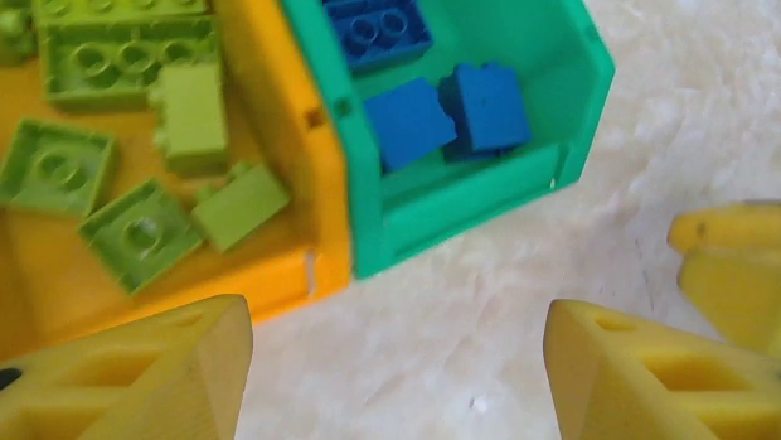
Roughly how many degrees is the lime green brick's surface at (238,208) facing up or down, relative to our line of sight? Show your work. Normal (right, down, forward): (0.32, -0.08, -0.94)
Result: Up by 6°.
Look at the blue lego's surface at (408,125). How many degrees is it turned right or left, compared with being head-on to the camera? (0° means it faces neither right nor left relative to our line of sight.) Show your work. Normal (right, down, forward): (0.32, -0.12, -0.94)
Result: Right by 22°.
